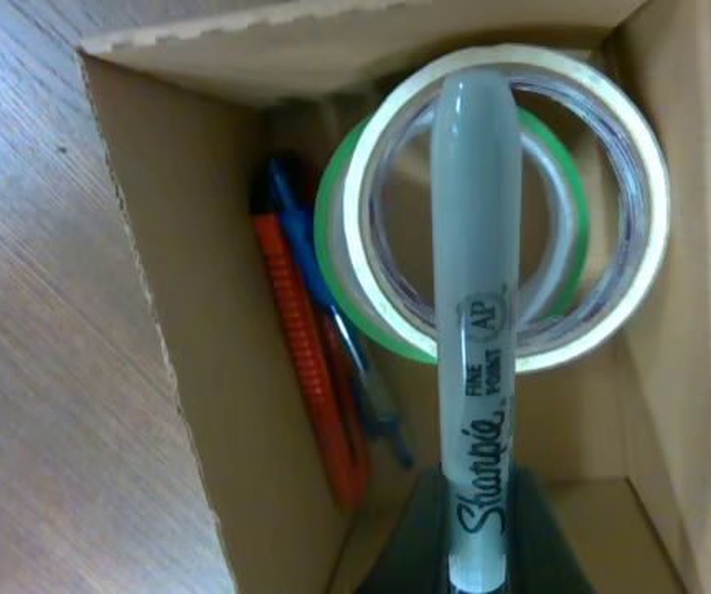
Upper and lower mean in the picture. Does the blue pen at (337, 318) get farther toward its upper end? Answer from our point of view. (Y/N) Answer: N
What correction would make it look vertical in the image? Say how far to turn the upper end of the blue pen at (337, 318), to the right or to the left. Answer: Turn it to the right by 25°.
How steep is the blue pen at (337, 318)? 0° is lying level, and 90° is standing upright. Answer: 19°.
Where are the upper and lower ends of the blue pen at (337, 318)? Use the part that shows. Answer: (265, 162) and (407, 469)
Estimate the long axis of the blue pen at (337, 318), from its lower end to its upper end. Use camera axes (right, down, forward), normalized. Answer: x=-0.34, y=-0.82, z=-0.46
